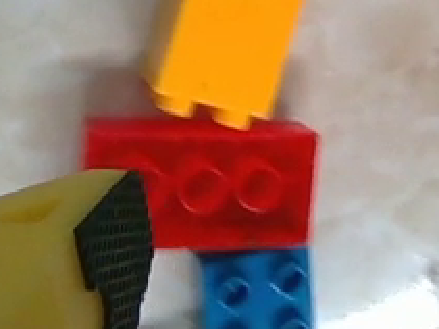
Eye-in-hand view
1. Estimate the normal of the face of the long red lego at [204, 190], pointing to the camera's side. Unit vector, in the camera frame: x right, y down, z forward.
(0.24, 0.23, -0.94)
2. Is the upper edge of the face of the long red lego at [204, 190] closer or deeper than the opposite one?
closer
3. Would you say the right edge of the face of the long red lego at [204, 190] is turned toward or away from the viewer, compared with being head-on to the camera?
away
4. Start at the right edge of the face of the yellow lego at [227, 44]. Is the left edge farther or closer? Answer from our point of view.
closer
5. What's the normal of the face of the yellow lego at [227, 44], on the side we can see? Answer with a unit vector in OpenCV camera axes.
(0.21, 0.26, -0.94)
